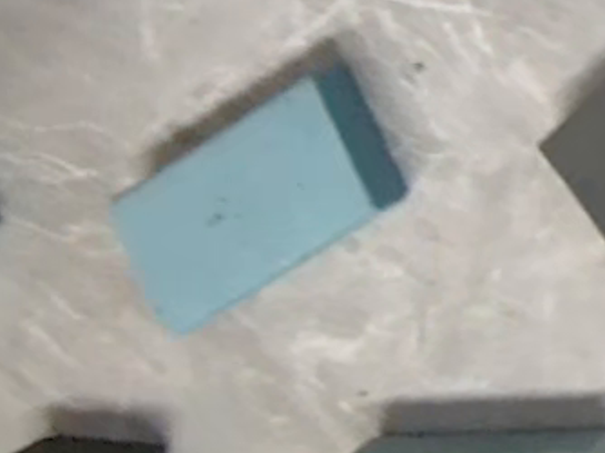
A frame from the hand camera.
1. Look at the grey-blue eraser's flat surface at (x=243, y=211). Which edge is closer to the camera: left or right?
The right edge.
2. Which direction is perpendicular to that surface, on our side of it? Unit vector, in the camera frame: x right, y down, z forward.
x=-0.59, y=0.26, z=-0.77
